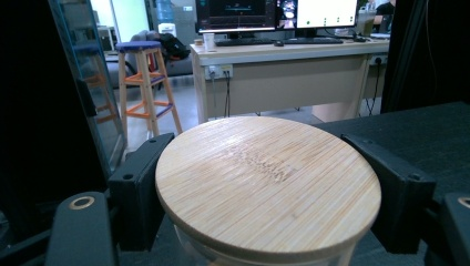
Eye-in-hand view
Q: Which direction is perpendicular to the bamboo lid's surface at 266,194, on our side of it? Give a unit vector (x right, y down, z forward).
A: x=0.02, y=-0.86, z=-0.51
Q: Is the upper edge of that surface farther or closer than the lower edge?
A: Farther
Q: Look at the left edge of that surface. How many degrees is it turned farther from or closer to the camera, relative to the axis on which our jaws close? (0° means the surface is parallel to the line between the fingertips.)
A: 1 degree closer to the camera
